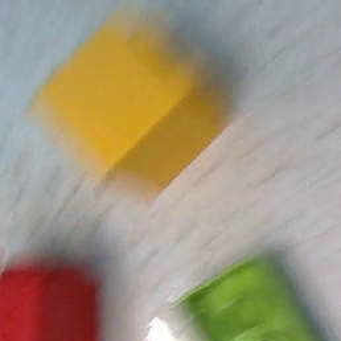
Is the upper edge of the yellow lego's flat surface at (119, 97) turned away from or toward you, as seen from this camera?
Away from me
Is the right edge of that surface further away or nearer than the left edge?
Nearer
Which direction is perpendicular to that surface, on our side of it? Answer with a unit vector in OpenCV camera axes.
(-0.43, -0.19, -0.88)
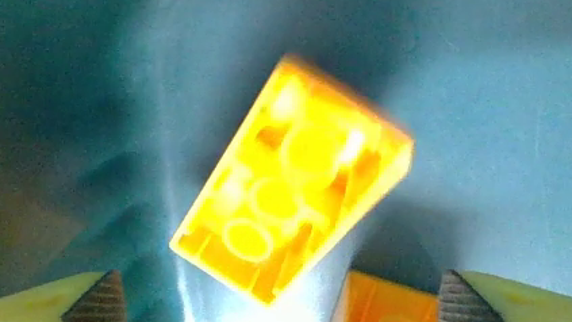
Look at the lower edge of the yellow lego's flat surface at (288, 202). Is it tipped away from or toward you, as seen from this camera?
Away from me
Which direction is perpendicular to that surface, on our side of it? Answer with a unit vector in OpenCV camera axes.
(-0.21, 0.37, -0.91)
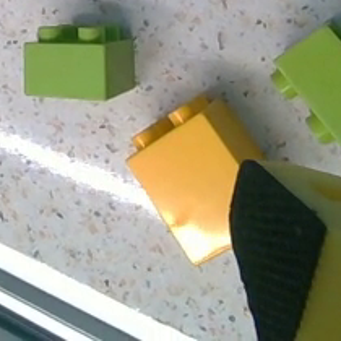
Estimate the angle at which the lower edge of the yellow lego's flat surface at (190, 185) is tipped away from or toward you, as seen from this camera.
16° away from me
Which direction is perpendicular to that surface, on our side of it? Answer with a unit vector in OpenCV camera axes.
(-0.27, 0.25, -0.93)
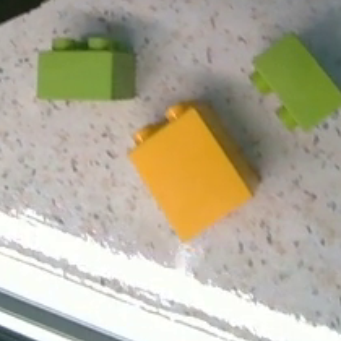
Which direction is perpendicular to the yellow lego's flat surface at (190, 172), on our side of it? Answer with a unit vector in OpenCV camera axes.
(-0.24, 0.14, -0.96)
